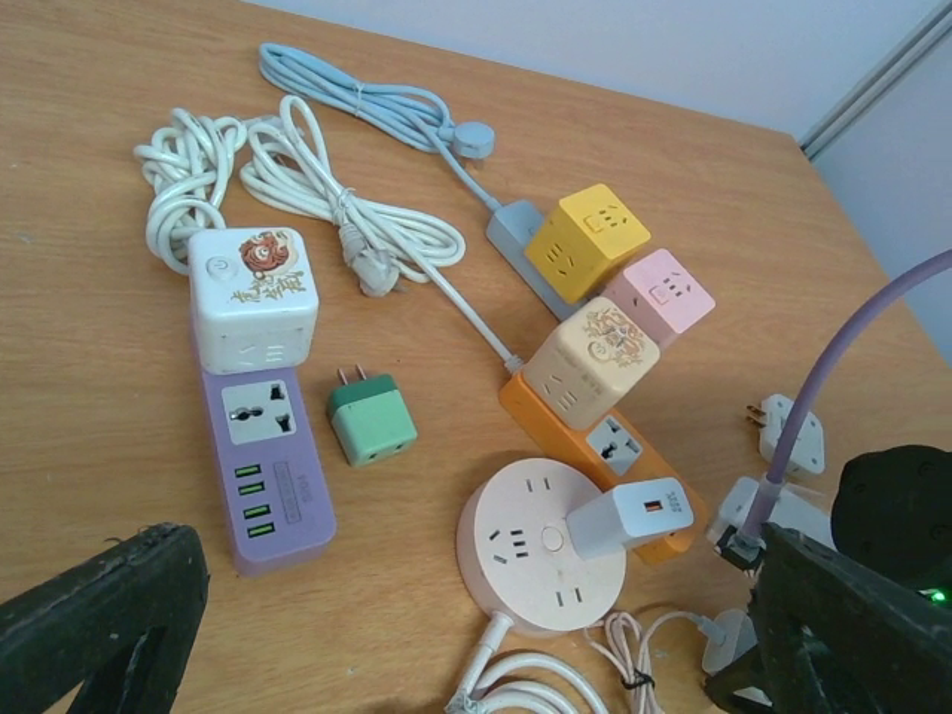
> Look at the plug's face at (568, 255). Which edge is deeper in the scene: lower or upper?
lower
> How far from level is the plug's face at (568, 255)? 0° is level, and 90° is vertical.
89°
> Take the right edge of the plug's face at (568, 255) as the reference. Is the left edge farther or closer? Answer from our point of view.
farther
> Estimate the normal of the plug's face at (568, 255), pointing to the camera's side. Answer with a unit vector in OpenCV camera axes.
[-0.70, 0.41, -0.58]
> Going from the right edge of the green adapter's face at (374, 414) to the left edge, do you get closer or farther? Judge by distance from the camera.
closer
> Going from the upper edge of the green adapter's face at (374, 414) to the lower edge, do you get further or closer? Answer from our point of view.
closer
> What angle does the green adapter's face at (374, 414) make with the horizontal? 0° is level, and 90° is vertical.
2°
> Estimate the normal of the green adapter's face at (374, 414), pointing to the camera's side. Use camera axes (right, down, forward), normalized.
[0.39, -0.48, -0.79]
